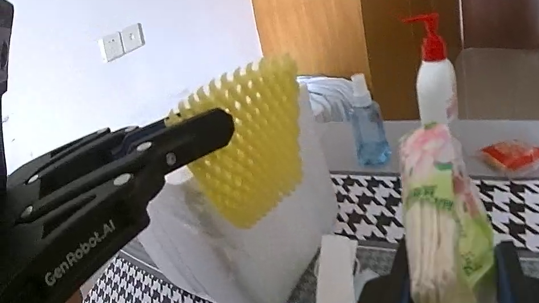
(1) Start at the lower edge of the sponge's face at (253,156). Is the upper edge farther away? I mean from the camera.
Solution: no
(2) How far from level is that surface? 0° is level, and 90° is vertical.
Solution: 77°
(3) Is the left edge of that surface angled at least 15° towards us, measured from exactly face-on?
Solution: yes
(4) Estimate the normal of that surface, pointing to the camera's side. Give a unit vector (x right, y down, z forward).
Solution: [0.46, 0.45, -0.77]
